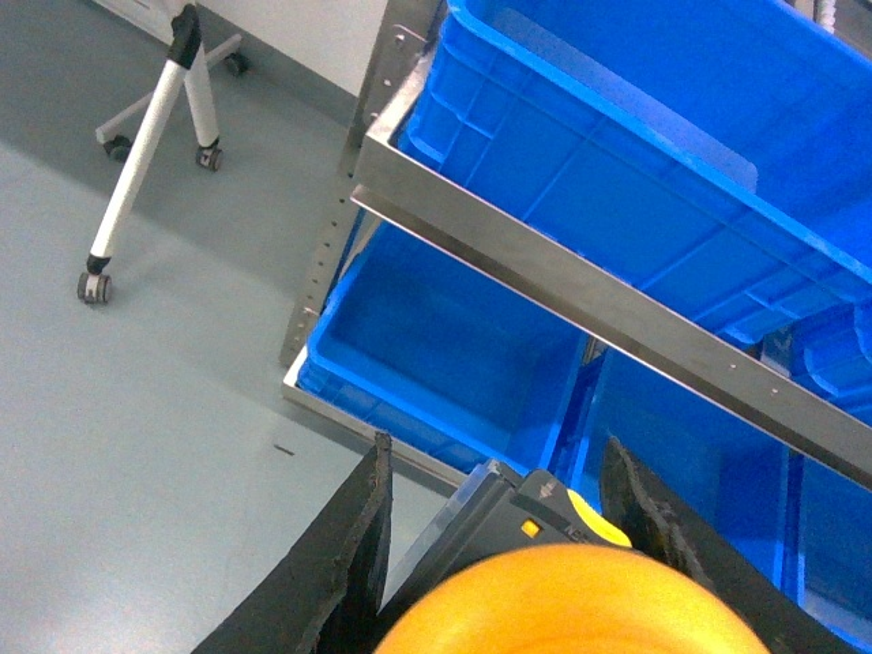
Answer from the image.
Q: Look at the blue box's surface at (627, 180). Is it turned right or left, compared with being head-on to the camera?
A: left
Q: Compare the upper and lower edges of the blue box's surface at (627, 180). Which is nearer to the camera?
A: upper
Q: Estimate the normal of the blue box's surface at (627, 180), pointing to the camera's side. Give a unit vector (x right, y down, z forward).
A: x=-0.37, y=0.80, z=-0.48
